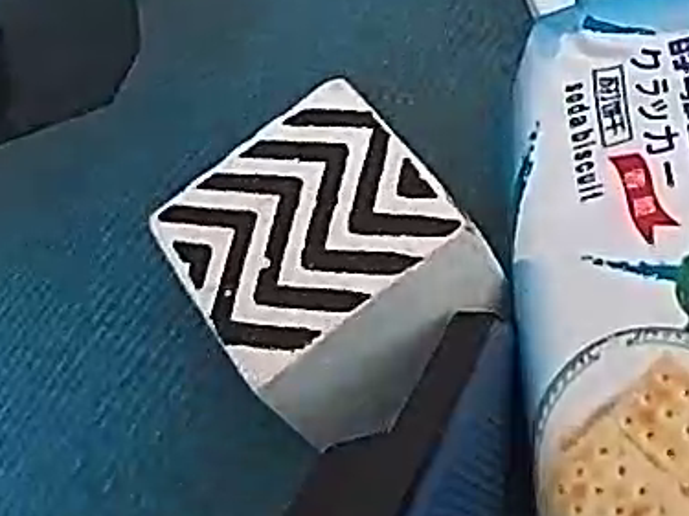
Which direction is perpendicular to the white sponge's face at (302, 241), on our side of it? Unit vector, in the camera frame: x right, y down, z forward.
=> (-0.40, -0.50, -0.77)
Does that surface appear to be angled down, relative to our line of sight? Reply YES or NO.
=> NO
